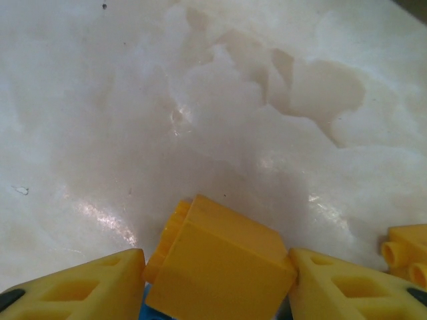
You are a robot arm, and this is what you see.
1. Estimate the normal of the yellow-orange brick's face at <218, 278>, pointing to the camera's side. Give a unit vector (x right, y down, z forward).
(0.00, 0.07, -1.00)
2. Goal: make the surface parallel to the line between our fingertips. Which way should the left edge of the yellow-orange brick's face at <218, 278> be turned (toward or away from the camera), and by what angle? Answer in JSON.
{"turn": "none", "degrees": 0}
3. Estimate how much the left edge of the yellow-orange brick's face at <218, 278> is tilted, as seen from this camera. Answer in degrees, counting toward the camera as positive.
1
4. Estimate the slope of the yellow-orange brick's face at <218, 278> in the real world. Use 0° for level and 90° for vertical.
4 degrees
